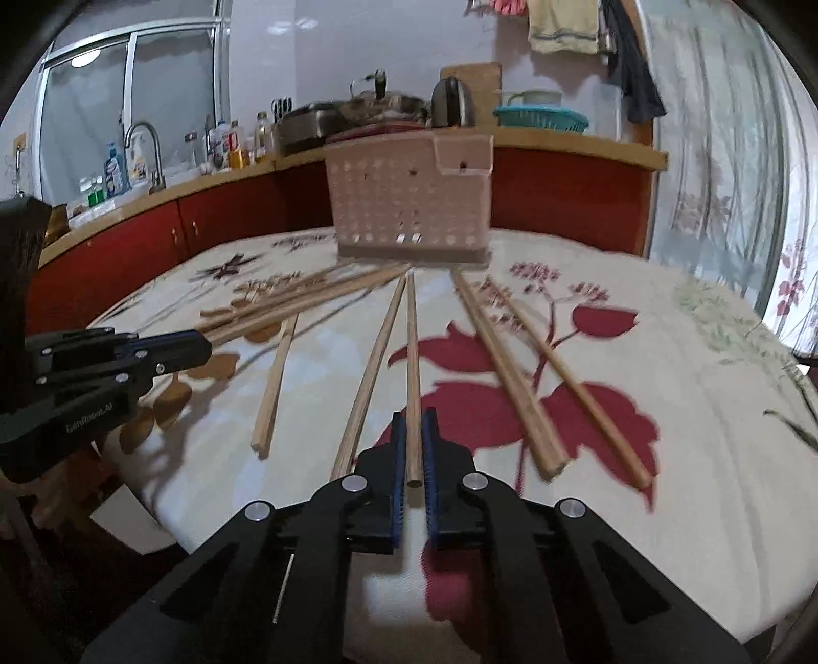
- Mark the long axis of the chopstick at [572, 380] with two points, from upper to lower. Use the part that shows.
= [486, 278] and [646, 488]
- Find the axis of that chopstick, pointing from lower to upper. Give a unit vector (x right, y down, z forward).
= x=-0.11, y=-0.49, z=0.86
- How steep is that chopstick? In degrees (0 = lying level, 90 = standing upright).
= 1 degree.
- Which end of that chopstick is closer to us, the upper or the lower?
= Lower.
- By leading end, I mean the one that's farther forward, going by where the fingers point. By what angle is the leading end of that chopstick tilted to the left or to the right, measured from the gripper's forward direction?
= Left by 7 degrees.
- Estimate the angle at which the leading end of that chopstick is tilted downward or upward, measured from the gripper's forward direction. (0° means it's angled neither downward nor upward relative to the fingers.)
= Up by 17 degrees.
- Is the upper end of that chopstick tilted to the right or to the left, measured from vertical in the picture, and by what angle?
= Left by 37 degrees.
